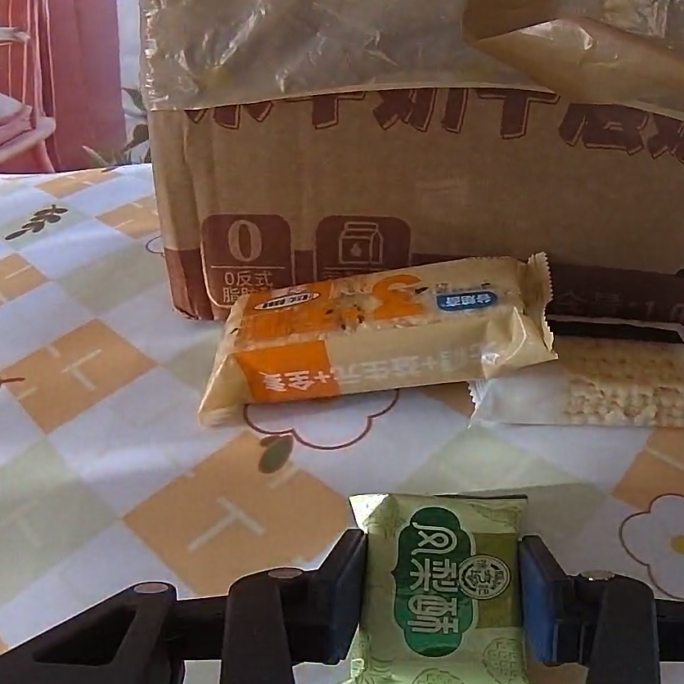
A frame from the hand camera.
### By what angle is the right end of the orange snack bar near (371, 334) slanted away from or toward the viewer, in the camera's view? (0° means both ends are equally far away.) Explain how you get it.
Ends: right (555, 304); left (188, 369)
Axis, left to right (right, down, forward): x=0.97, y=-0.17, z=-0.18
Result: 8° toward.

